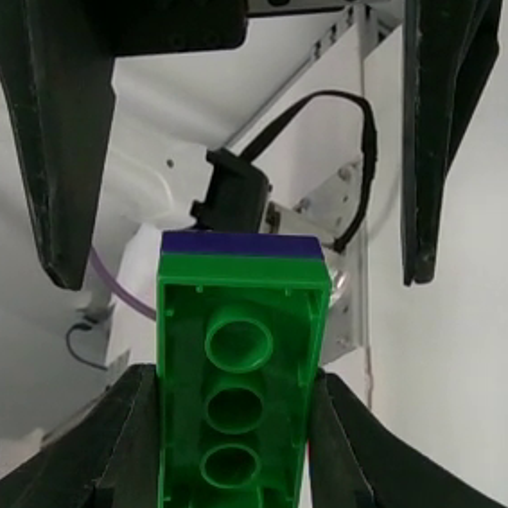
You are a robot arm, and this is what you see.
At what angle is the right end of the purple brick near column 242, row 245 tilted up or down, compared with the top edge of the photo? Down by 1°
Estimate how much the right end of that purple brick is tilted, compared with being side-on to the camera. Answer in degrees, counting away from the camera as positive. 2
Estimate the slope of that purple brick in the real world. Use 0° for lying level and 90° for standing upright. 59°
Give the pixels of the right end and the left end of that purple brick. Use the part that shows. column 322, row 247 and column 162, row 243
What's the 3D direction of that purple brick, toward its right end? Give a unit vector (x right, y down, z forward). (1.00, 0.02, 0.05)
